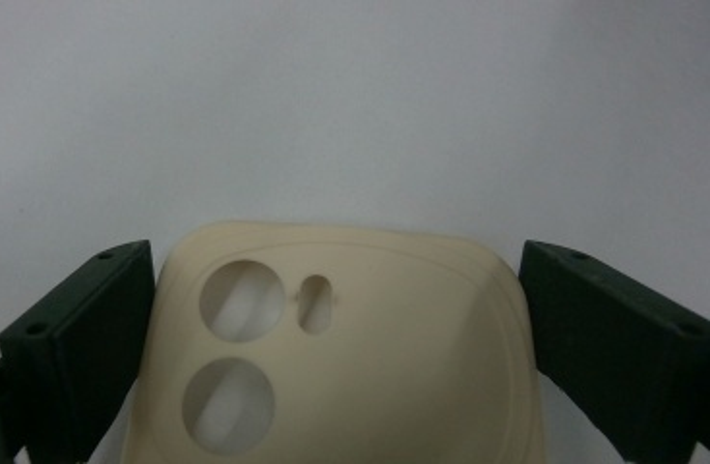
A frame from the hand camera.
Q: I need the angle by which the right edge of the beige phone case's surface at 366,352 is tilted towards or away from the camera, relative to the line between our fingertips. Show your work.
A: Normal (right, down, forward): (0.12, -0.34, -0.93)
Line between the fingertips: (0.99, 0.00, 0.13)
Result: 0 degrees
